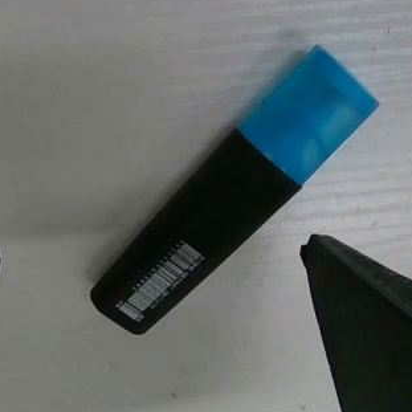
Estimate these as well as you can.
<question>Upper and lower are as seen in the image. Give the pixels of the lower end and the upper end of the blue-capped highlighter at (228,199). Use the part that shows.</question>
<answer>(112,323) and (349,71)</answer>
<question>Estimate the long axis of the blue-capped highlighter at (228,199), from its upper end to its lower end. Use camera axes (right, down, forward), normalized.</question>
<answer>x=-0.66, y=0.71, z=0.25</answer>
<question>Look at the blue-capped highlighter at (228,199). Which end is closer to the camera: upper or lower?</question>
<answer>upper</answer>
